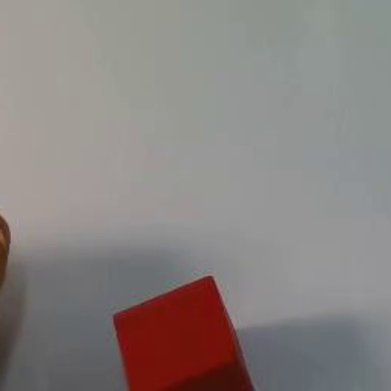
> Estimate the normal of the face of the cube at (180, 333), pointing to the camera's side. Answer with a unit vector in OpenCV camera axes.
[-0.23, -0.67, -0.70]
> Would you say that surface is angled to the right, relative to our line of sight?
no
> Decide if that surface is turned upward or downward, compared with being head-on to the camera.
up
